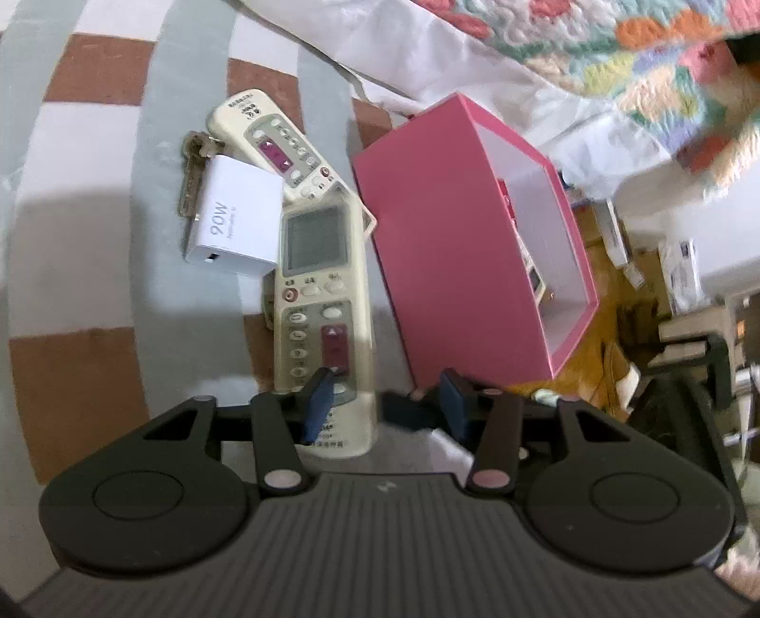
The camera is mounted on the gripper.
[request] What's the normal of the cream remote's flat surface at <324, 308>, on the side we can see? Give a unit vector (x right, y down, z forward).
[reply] x=-0.35, y=-0.31, z=-0.88
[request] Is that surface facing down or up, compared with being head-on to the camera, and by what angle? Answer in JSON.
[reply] {"direction": "up", "degrees": 21}
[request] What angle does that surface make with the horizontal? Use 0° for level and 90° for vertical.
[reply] 65 degrees
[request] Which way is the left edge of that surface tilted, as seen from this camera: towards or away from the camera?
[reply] away
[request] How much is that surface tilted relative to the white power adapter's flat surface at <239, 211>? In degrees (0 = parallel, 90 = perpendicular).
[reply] 64 degrees
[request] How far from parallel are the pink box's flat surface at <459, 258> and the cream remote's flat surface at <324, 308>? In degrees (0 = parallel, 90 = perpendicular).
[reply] 35 degrees
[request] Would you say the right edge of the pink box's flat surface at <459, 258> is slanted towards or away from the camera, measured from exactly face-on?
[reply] towards
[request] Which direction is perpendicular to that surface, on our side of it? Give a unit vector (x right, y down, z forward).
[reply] x=-0.67, y=0.18, z=-0.72
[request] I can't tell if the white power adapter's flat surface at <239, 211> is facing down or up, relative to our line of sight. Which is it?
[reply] up
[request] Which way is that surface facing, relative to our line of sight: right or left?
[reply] right
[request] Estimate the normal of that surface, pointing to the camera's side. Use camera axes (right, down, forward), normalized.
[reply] x=0.69, y=-0.19, z=-0.70
